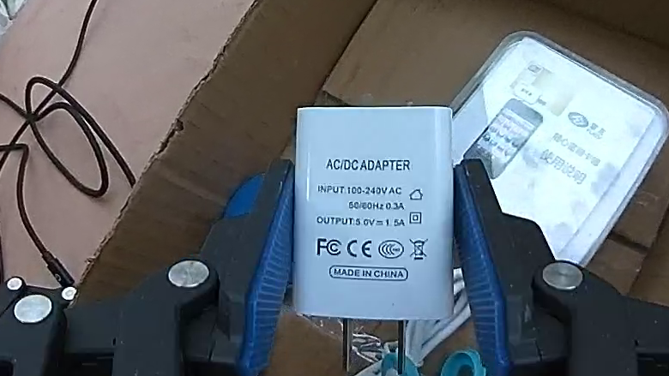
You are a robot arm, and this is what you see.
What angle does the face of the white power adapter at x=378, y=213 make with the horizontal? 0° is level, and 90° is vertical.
16°
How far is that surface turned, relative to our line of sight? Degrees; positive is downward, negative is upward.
-3
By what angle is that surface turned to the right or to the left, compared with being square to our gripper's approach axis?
To the left by 4°
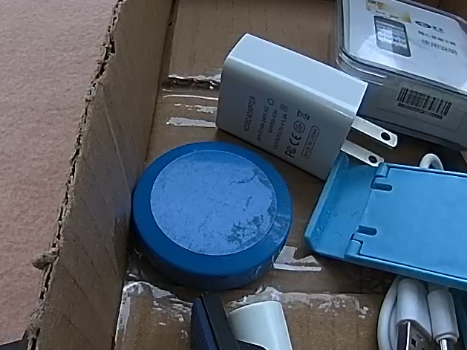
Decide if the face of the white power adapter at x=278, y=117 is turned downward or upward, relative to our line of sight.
Downward
